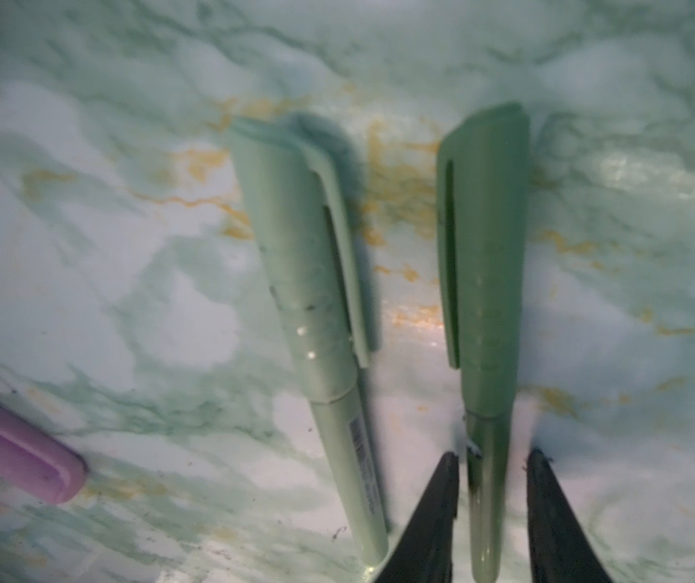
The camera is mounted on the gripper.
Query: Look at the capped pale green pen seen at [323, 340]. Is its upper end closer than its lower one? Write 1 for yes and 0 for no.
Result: 1
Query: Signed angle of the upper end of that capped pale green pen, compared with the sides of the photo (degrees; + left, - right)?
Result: 13
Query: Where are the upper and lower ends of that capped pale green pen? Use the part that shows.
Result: [275, 123] and [375, 567]
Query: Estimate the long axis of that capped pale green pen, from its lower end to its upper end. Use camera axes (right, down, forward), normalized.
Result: [-0.15, -0.87, -0.46]
